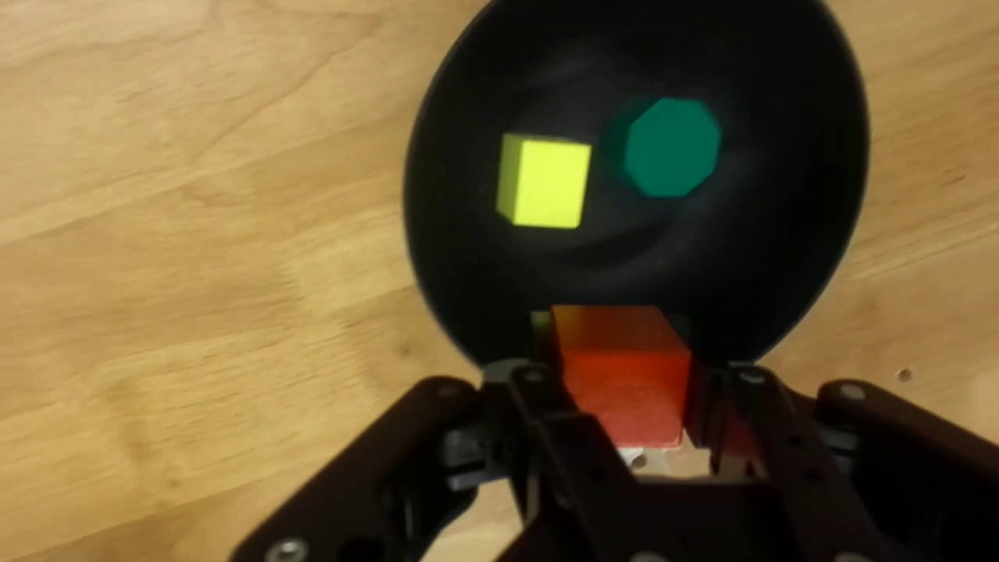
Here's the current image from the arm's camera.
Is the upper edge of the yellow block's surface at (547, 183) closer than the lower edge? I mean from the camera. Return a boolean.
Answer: true
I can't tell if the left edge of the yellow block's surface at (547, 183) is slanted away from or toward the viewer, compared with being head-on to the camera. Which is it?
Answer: toward the viewer
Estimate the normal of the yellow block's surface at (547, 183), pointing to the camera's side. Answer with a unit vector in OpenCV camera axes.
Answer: (0.12, 0.37, -0.92)
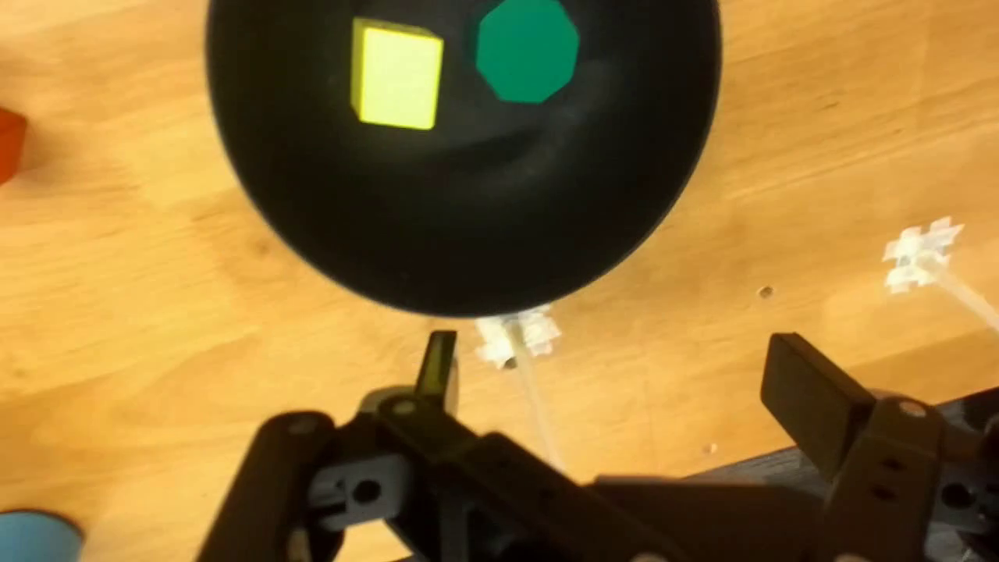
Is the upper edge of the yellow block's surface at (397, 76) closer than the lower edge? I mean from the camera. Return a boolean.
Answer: true
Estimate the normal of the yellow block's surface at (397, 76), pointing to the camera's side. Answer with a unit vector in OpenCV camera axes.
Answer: (0.20, 0.54, -0.82)
